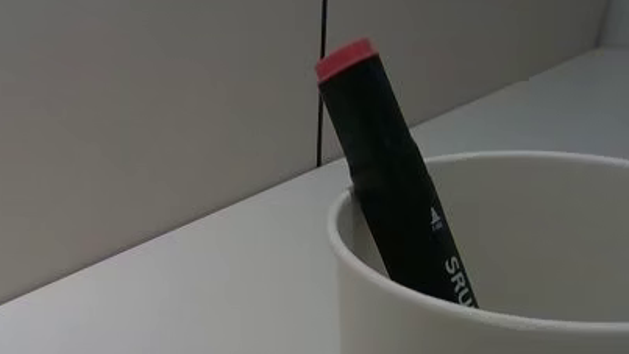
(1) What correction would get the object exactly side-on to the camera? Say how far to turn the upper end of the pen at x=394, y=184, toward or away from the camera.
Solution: turn it away from the camera by 7 degrees
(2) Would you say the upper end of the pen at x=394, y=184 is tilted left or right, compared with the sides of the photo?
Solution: left
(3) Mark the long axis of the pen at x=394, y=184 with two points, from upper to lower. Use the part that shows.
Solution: x=343, y=47 and x=443, y=316
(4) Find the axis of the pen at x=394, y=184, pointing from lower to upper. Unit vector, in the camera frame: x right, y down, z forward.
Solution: (-0.39, -0.92, -0.07)
